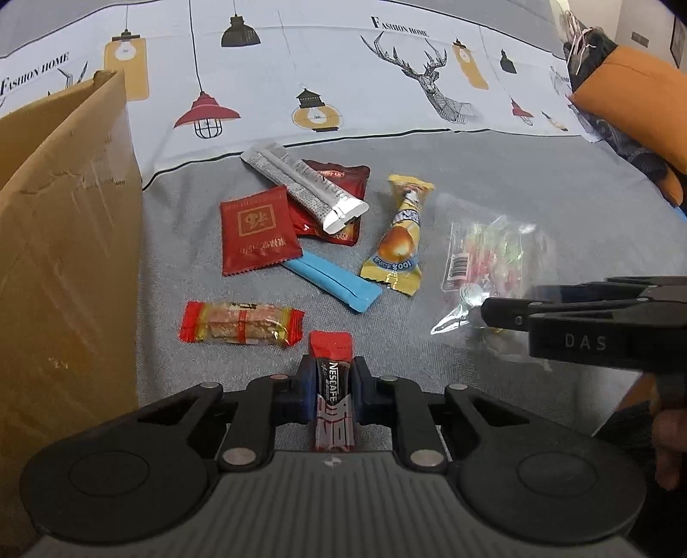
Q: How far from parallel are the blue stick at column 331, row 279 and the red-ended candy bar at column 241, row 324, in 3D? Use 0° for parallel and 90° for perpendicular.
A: 34 degrees
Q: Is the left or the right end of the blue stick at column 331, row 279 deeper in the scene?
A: Left
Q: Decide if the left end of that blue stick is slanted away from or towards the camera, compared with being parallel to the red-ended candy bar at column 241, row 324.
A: Away
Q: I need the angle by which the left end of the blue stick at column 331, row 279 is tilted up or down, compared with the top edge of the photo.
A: Up by 30 degrees
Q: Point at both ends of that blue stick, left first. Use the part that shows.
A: column 287, row 254 and column 375, row 305
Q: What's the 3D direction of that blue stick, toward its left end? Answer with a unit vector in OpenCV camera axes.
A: [-0.82, -0.46, 0.34]
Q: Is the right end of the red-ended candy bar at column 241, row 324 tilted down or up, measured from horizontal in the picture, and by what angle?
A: Down by 5 degrees
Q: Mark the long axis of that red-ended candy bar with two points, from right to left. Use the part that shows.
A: column 303, row 329 and column 179, row 318
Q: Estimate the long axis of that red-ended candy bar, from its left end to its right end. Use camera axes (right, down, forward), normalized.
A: [1.00, 0.07, 0.06]
